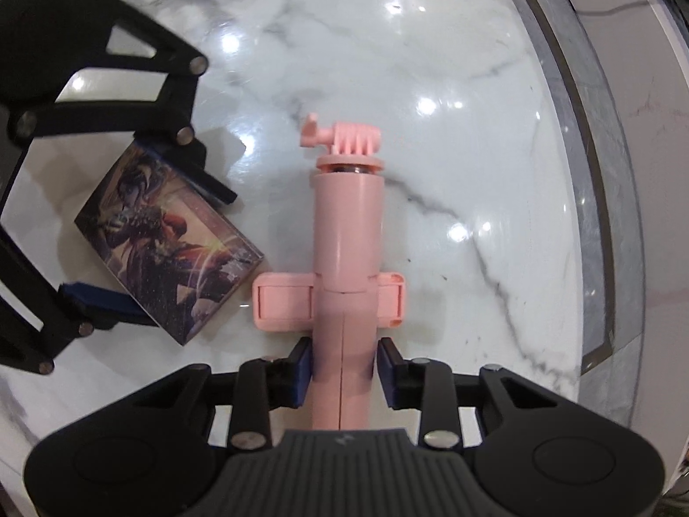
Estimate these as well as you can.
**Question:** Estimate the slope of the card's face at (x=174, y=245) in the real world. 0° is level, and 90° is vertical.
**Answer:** 4 degrees

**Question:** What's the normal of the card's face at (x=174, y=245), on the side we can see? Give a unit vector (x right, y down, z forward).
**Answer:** x=0.22, y=0.02, z=-0.97

